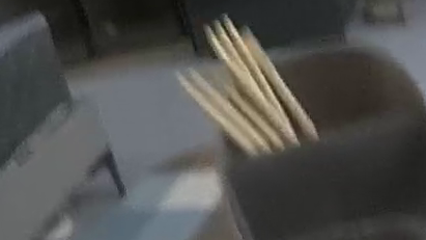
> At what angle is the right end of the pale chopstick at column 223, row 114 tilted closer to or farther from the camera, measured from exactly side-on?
7° farther
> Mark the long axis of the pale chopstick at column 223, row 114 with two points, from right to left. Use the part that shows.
column 266, row 156 and column 181, row 73
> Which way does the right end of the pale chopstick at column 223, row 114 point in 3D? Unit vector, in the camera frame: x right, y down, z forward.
(0.72, 0.69, 0.12)
